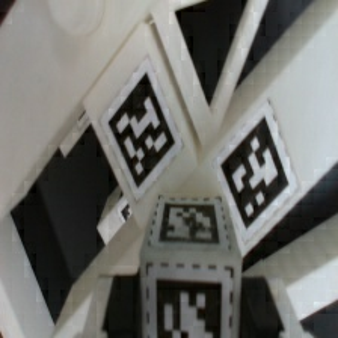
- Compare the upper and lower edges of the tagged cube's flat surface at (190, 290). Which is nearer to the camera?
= upper
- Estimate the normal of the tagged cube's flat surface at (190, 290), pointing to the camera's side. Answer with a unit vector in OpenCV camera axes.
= [-0.06, 0.26, -0.96]
